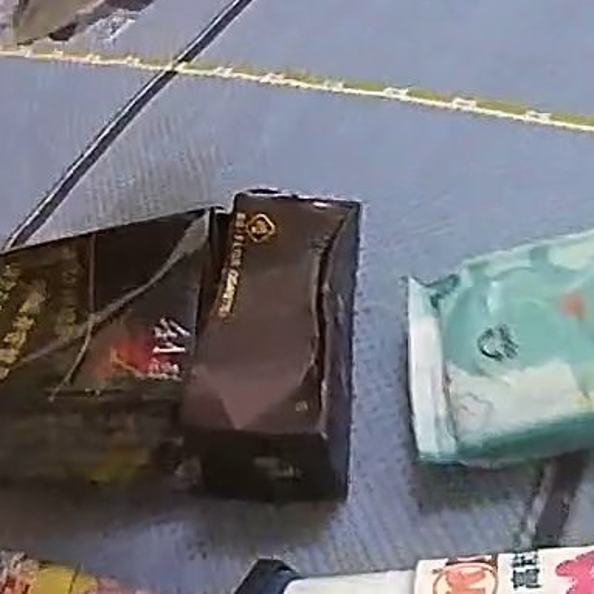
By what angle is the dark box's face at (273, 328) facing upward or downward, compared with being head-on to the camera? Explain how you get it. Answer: Normal (right, down, forward): [-0.24, -0.63, -0.74]
Result: Up by 39 degrees.
